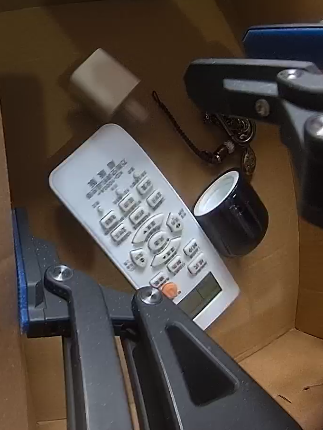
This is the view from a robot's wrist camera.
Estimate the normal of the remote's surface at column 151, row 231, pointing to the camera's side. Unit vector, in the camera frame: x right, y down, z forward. (0.46, 0.07, -0.89)
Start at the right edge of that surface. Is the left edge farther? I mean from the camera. no
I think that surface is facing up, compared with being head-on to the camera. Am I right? no
